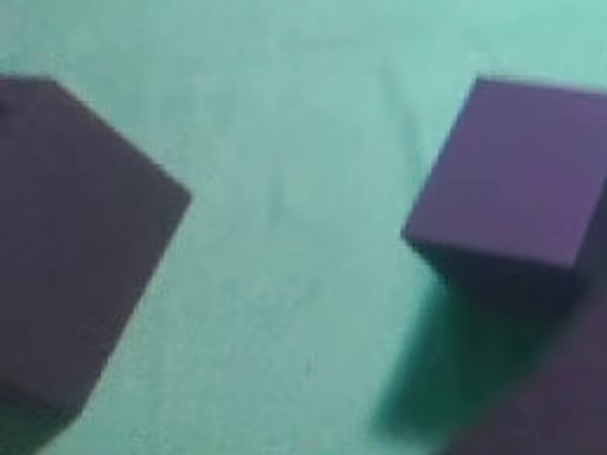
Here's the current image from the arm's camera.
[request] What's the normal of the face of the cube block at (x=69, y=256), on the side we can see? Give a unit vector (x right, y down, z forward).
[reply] x=0.78, y=0.15, z=-0.61
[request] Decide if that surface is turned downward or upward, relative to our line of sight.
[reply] downward
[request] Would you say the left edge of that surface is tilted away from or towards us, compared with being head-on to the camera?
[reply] towards us
